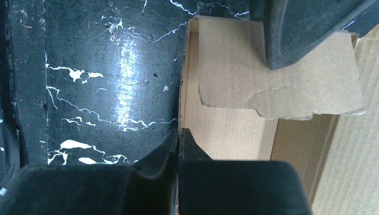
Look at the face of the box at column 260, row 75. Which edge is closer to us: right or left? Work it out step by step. Normal (right, down, forward): (0.08, -0.21, -0.97)
Result: Left
